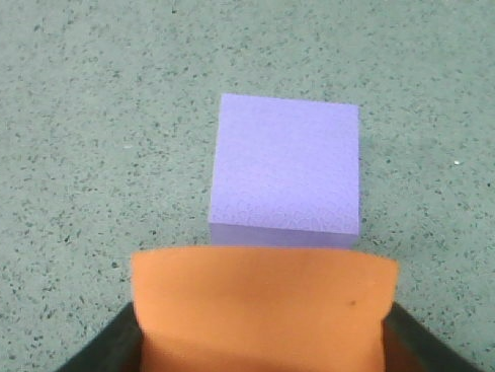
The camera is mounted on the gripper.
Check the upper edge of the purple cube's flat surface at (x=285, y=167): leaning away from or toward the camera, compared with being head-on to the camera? Away from the camera
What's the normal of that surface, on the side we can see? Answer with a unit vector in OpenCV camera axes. x=0.01, y=-0.44, z=-0.90
